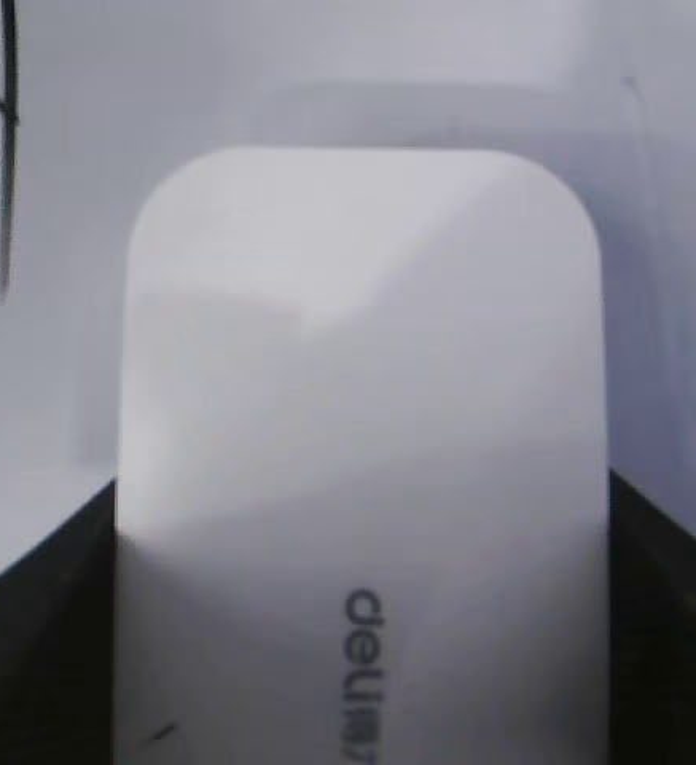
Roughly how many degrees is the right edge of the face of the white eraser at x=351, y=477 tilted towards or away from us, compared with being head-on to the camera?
away from us by 1 deg
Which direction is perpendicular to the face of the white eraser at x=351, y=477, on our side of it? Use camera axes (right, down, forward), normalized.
x=0.02, y=-0.02, z=-1.00
